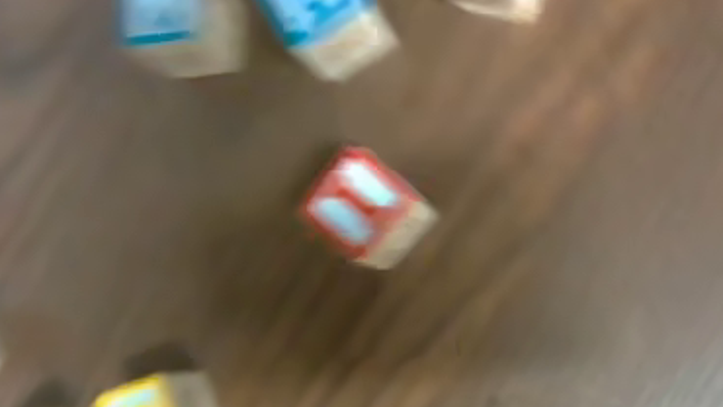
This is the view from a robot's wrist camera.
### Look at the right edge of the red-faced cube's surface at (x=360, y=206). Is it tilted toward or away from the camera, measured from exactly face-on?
Toward the camera.

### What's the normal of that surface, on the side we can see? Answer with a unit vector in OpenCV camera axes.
[-0.32, -0.21, -0.92]

